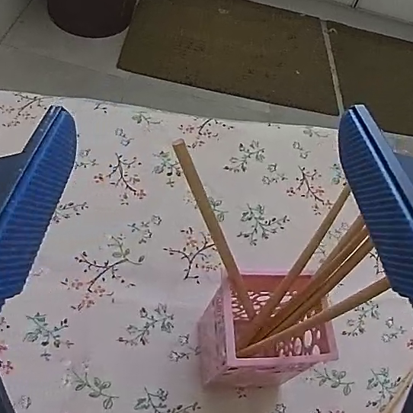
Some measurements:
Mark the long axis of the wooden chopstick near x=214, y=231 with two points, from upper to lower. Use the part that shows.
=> x=177, y=140 and x=254, y=319
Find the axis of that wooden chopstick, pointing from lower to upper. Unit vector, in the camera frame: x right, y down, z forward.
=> [-0.33, -0.81, -0.49]
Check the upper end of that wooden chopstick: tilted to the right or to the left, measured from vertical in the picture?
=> left
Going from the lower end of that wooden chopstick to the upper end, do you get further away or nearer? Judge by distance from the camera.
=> nearer
